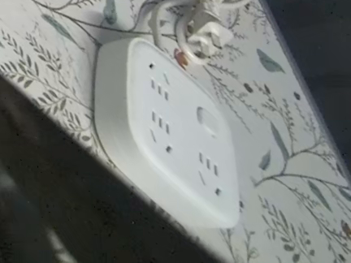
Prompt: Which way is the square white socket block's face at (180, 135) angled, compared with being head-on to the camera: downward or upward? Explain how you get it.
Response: Normal (right, down, forward): x=0.82, y=-0.20, z=-0.53
Result: up

